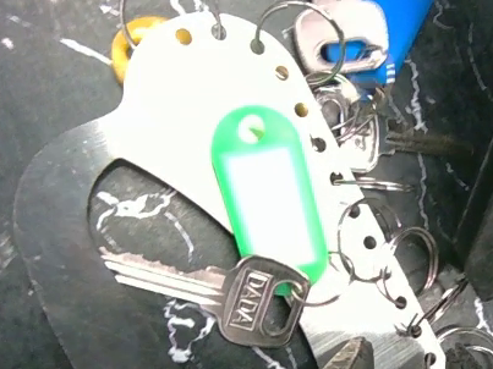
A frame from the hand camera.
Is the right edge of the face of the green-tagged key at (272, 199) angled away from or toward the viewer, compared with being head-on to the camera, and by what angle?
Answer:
away by 8°
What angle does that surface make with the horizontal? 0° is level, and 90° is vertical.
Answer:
2°
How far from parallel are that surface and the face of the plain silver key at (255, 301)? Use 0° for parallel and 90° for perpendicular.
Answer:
13°
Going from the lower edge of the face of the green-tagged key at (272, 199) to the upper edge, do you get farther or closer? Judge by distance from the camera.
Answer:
farther
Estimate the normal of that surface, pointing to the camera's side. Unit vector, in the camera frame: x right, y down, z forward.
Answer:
(0.10, -0.17, -0.98)
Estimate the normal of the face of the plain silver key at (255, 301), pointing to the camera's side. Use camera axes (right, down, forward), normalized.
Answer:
(0.10, 0.05, -0.99)
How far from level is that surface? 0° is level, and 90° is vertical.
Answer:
13°
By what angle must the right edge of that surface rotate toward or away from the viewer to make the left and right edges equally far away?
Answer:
turn it toward the viewer by 7°
